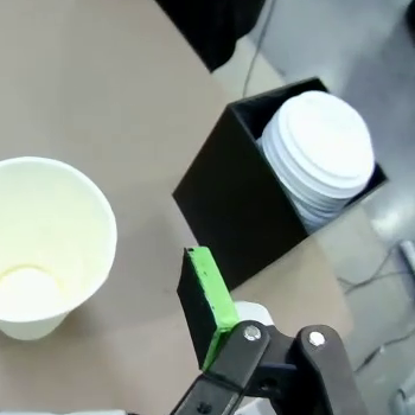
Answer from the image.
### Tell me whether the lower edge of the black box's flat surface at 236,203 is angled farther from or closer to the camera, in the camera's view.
farther

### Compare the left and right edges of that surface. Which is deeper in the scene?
left

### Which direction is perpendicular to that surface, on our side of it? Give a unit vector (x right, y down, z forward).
x=-0.80, y=0.34, z=-0.50

